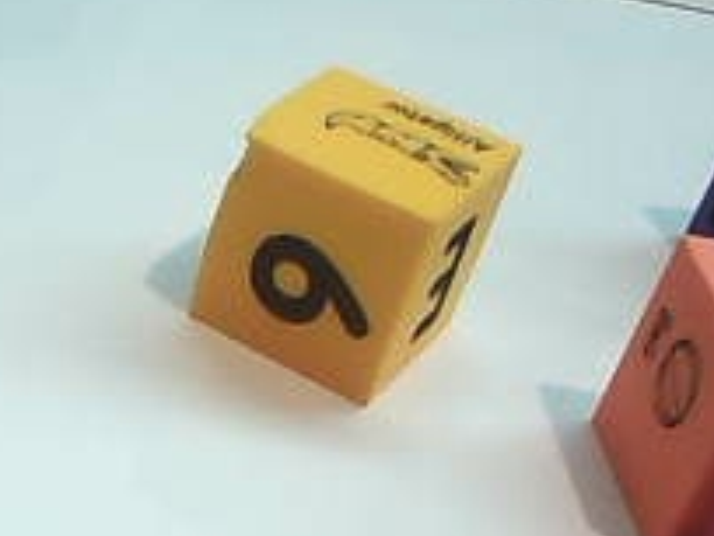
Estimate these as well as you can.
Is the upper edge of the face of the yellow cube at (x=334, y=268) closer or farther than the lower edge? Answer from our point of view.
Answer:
closer
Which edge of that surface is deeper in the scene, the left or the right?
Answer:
the left edge
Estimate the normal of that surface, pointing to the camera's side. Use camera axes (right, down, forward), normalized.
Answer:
(-0.42, 0.36, -0.83)
